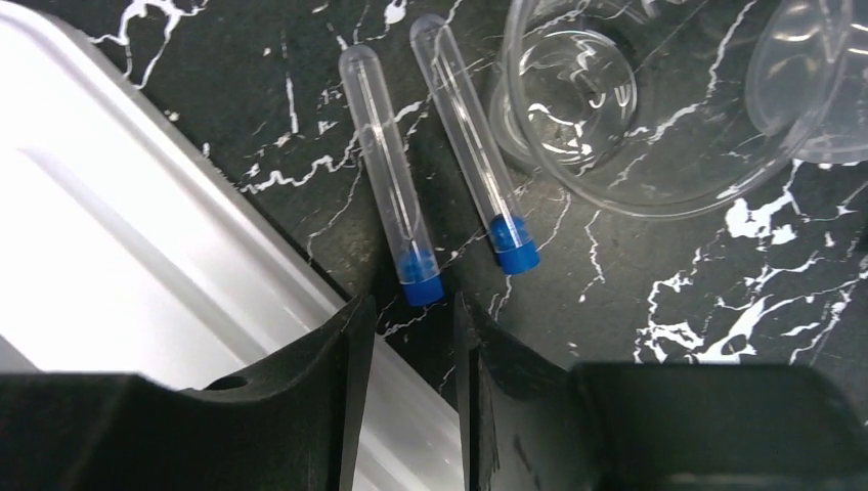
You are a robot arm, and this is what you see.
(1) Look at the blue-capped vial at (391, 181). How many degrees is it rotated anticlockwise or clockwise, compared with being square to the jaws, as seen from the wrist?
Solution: 19° anticlockwise.
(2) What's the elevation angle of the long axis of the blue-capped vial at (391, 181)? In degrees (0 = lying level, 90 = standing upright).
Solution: 1°.
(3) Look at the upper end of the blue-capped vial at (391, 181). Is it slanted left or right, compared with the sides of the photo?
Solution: Left.
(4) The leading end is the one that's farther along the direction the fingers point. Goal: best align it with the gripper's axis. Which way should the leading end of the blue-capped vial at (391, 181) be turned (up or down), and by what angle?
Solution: Turn it 53° down.
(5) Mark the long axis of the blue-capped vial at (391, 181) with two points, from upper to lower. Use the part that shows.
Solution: (352, 46) and (427, 304)
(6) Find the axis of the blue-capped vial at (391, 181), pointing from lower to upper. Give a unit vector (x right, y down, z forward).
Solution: (-0.26, -0.94, -0.20)
